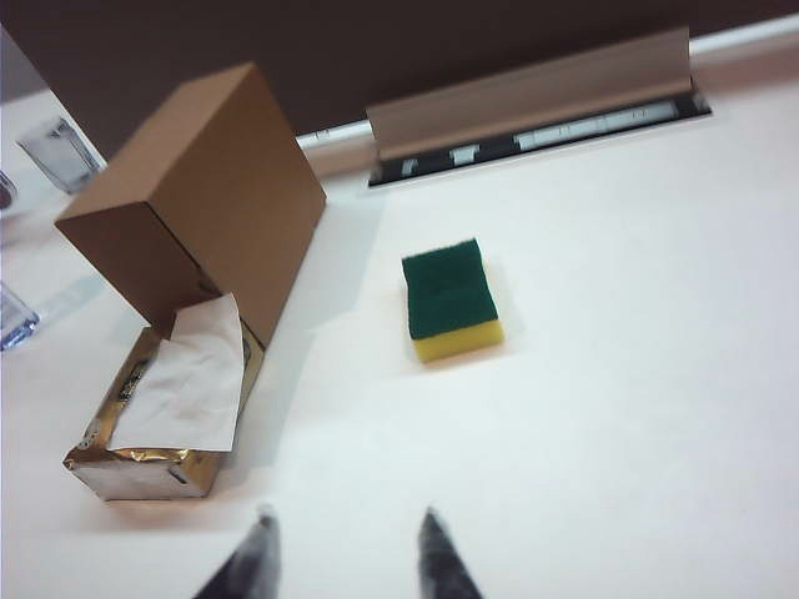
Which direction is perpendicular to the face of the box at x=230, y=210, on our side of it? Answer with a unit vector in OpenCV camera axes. x=0.93, y=-0.14, z=-0.35
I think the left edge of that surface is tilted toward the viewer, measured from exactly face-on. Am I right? Yes.
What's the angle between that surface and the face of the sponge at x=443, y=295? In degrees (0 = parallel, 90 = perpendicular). 87°.
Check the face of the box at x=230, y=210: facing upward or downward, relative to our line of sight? Up.
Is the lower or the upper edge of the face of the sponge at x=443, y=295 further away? Upper.
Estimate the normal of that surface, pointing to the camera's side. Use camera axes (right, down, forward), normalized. x=-0.29, y=-0.70, z=-0.65
